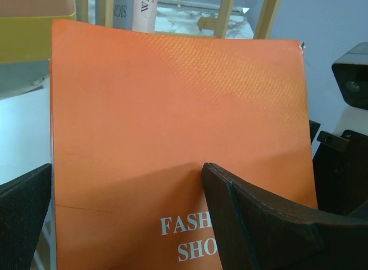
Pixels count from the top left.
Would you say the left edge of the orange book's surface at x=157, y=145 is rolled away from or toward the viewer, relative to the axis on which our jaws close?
Toward the viewer
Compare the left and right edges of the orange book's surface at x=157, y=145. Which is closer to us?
The left edge
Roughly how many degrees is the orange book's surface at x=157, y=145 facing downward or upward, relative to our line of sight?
Upward by 4°
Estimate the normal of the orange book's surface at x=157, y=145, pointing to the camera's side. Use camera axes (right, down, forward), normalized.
x=0.41, y=-0.11, z=-0.90
